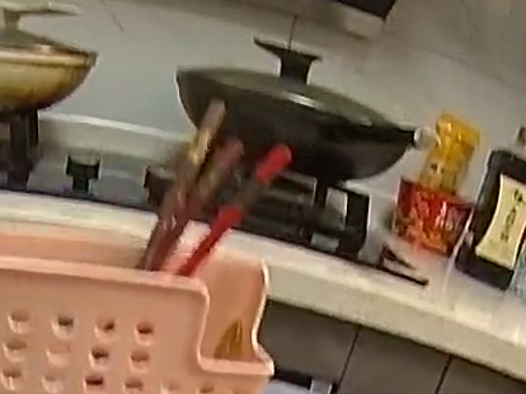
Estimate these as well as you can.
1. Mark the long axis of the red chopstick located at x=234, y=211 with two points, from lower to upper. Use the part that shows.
x=182, y=278 and x=287, y=145
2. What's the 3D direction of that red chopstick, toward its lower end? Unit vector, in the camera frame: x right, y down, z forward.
[-0.59, 0.79, -0.15]
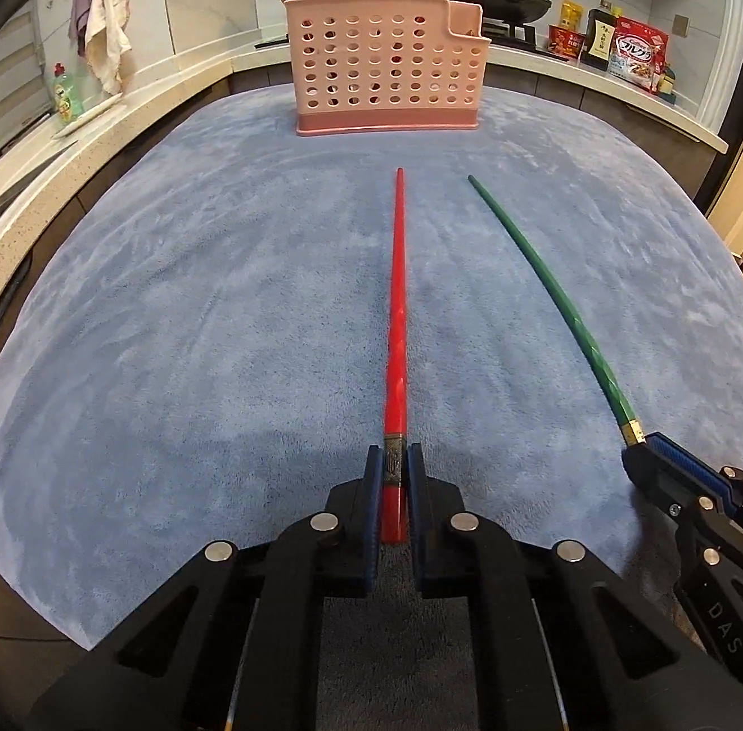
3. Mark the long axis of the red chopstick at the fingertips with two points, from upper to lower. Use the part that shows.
x=400, y=168 and x=392, y=543
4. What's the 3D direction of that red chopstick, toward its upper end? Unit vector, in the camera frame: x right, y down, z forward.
[0.06, -0.86, 0.51]
